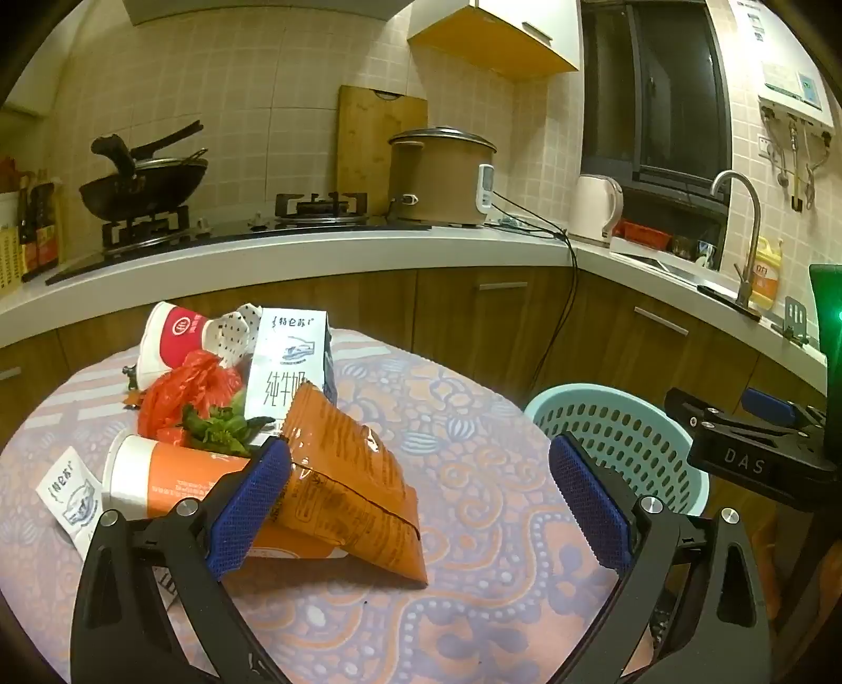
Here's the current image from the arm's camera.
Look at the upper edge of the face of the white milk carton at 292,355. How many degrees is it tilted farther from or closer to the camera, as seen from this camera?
Farther by 35°.
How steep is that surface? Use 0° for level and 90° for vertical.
25°.
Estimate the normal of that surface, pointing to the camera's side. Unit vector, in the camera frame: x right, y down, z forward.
x=0.25, y=-0.61, z=-0.75
